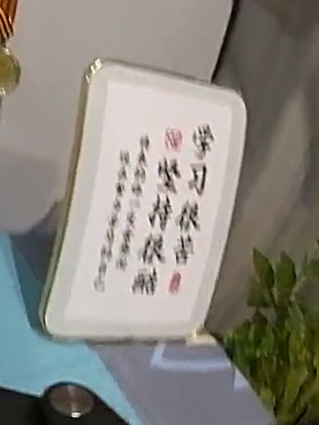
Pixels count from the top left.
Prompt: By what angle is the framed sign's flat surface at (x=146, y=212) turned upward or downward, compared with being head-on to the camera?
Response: Down by 13 degrees.

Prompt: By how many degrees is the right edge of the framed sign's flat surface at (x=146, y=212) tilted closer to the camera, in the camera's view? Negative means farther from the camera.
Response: -33

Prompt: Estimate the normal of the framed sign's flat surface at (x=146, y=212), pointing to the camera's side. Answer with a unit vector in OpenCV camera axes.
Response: [0.55, 0.18, -0.81]

